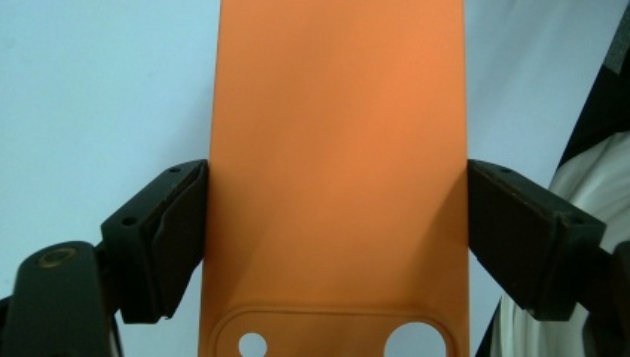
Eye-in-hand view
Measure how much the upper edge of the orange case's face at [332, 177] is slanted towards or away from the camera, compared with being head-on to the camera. Away by 6 degrees
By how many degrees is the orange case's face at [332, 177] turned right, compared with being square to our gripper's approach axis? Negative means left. 2
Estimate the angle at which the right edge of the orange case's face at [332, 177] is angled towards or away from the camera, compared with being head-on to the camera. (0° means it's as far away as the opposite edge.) Away by 4 degrees
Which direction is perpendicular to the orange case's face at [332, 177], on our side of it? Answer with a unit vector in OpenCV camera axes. [0.02, -0.10, -0.99]
